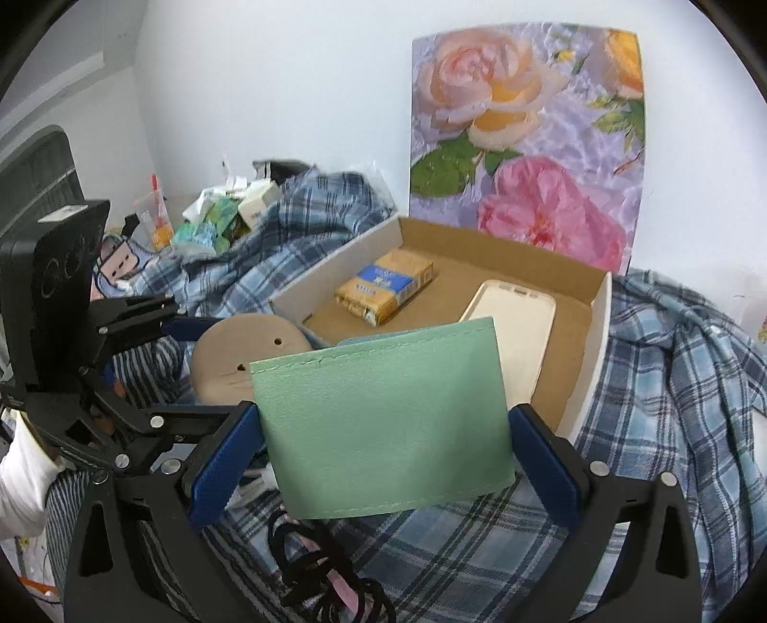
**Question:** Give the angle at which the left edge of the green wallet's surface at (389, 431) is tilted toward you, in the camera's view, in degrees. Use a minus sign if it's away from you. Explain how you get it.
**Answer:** Normal (right, down, forward): x=-0.06, y=-0.13, z=-0.99
Result: -2

